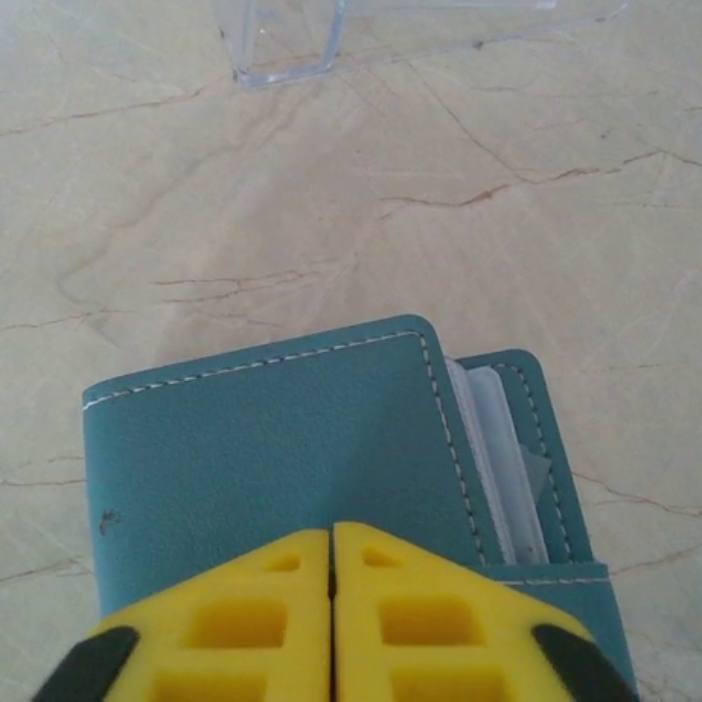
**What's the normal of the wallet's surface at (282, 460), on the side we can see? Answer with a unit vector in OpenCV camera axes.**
[0.04, -0.32, -0.95]

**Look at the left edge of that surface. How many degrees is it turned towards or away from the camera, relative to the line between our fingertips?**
1° towards.

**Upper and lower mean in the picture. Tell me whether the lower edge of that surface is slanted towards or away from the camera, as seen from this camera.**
Towards.

